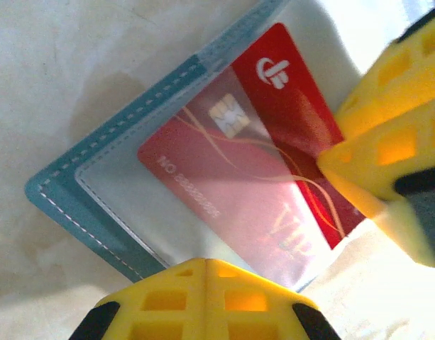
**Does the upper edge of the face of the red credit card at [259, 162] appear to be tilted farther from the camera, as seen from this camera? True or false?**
false

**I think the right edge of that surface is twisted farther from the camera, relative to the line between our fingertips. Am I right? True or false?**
true

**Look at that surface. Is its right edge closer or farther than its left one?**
farther

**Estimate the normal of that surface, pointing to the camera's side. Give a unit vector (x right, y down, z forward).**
(0.29, 0.29, -0.91)

